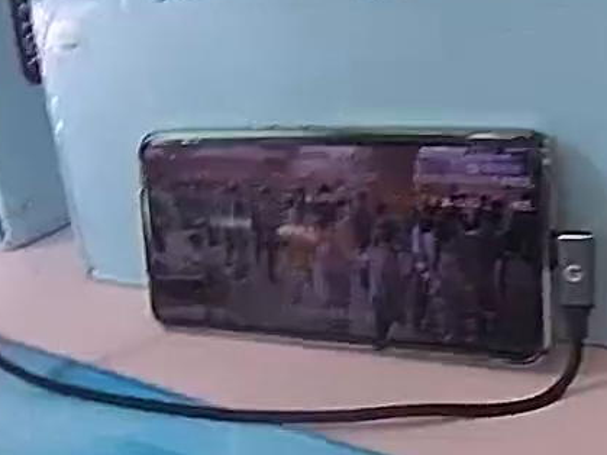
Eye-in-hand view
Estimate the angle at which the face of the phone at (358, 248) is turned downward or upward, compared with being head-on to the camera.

12 deg downward

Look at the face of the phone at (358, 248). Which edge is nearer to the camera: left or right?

the right edge

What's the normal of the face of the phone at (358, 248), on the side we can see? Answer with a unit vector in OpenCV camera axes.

x=-0.53, y=0.16, z=-0.83

